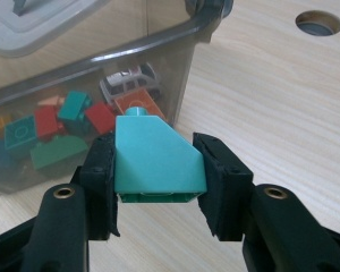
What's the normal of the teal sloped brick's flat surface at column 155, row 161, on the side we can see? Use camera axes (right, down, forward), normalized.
(0.11, -0.51, -0.85)
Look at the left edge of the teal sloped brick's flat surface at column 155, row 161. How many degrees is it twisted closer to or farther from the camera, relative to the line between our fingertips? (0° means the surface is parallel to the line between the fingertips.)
Farther by 1°.
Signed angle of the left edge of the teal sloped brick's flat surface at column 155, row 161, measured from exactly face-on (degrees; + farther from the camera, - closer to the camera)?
-4
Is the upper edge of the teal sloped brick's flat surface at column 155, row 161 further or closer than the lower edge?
Further.
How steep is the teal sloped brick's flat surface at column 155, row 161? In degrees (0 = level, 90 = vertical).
6°.
